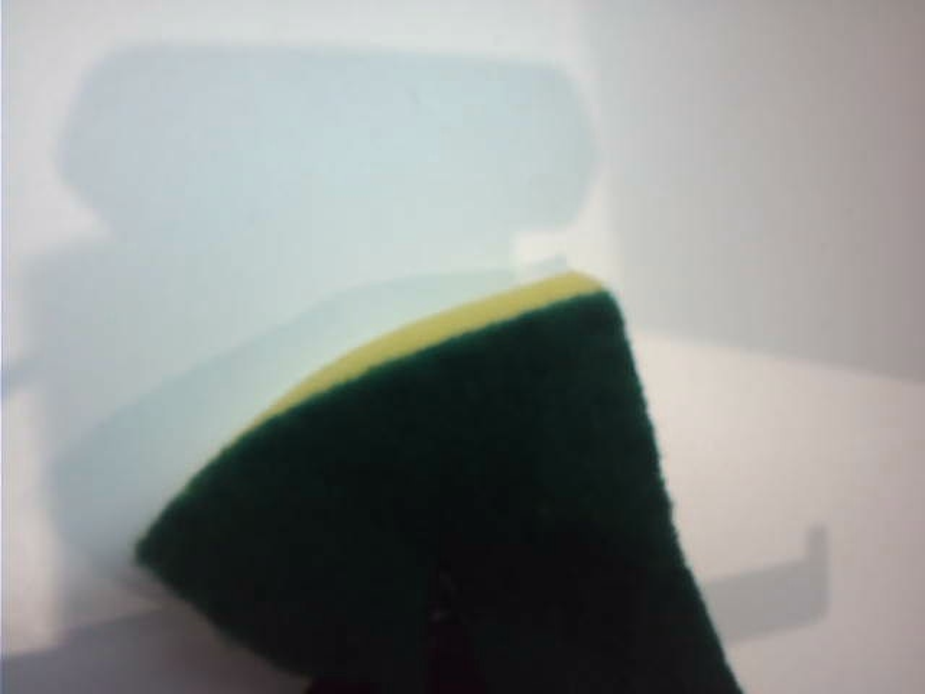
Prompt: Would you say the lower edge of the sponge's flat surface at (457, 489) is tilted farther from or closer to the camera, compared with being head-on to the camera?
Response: farther

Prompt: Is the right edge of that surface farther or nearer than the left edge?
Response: farther

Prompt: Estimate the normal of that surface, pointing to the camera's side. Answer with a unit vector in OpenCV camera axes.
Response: x=0.20, y=0.13, z=-0.97

